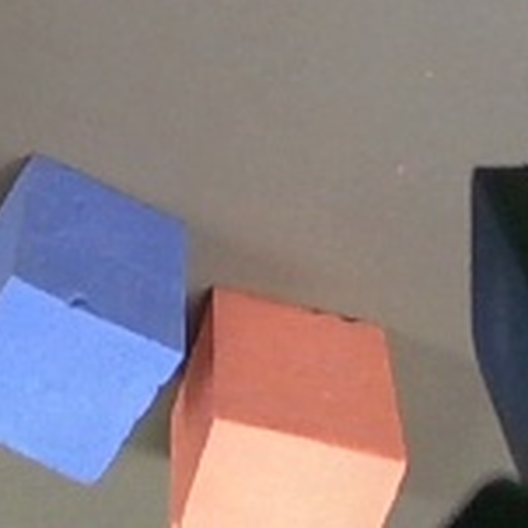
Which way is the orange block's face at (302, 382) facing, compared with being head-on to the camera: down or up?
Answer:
Up.
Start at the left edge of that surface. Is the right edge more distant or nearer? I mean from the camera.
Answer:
More distant.
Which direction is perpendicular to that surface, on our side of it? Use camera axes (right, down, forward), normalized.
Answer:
[0.28, -0.73, -0.62]
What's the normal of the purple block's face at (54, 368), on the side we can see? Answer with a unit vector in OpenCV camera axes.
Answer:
[0.07, 0.63, -0.78]
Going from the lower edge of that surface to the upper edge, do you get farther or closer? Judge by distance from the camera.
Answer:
Closer.
